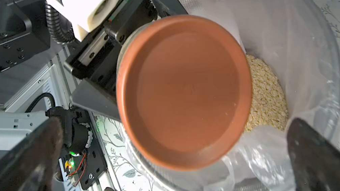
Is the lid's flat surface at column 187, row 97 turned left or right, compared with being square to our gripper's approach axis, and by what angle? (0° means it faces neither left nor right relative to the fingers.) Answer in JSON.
{"direction": "right", "degrees": 10}
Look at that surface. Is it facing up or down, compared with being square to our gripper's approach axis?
up
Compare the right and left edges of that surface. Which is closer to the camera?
left
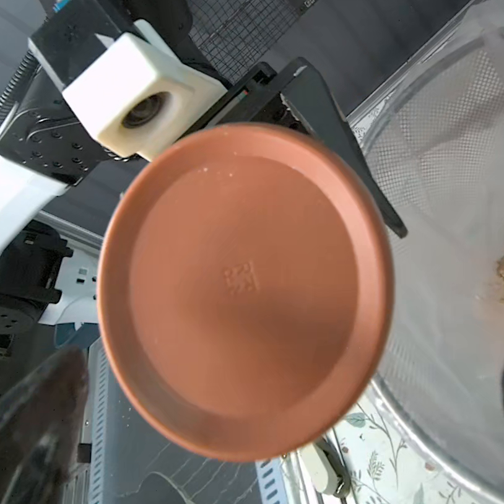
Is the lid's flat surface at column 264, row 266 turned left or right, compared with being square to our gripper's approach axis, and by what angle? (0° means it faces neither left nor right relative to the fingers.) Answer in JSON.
{"direction": "left", "degrees": 9}
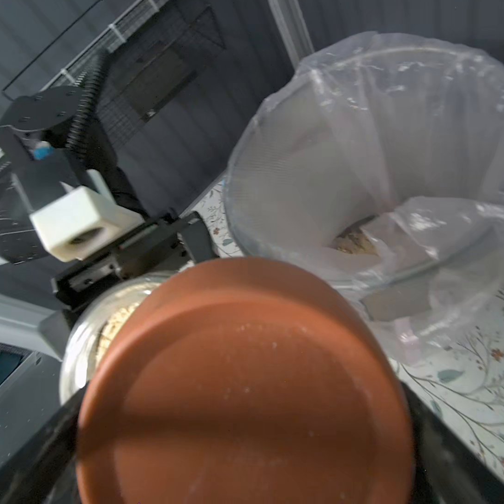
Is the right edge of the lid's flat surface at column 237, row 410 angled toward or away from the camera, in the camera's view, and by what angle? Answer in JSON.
{"direction": "toward", "degrees": 3}
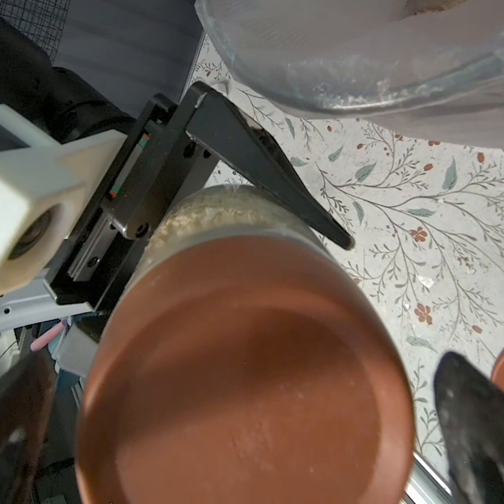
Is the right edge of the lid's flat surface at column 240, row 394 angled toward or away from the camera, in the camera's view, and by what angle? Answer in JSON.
{"direction": "away", "degrees": 6}
